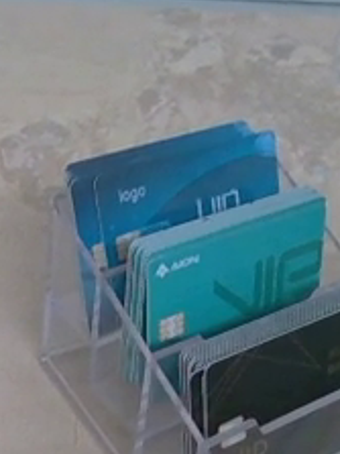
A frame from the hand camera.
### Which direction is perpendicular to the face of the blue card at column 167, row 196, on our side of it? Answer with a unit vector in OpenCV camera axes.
(0.64, -0.02, -0.77)

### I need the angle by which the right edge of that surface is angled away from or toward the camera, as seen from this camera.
39 degrees away.

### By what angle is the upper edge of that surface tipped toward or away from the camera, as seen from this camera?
4 degrees away.

